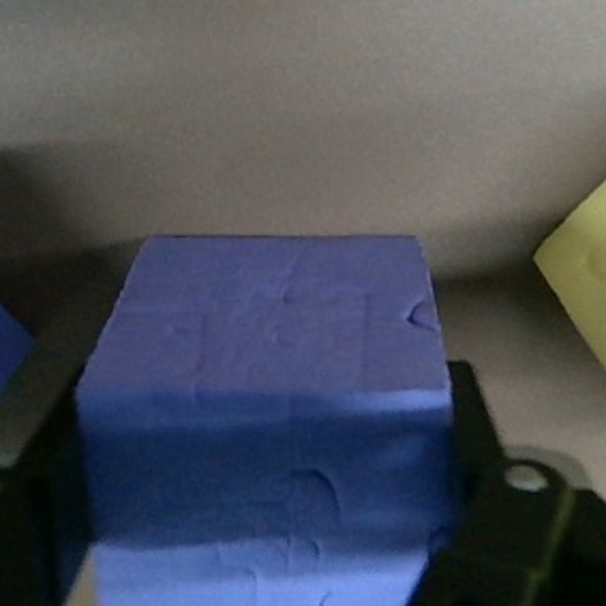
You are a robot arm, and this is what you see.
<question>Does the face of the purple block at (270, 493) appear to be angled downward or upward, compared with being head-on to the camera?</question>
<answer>Down.</answer>
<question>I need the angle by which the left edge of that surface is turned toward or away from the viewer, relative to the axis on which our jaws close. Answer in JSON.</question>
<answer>{"direction": "none", "degrees": 0}</answer>
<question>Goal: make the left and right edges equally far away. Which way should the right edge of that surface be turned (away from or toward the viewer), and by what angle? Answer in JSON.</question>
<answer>{"turn": "away", "degrees": 4}</answer>
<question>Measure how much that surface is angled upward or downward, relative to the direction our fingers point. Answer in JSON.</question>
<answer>{"direction": "down", "degrees": 3}</answer>
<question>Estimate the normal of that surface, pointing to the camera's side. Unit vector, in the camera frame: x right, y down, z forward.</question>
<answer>(-0.03, 0.41, -0.91)</answer>
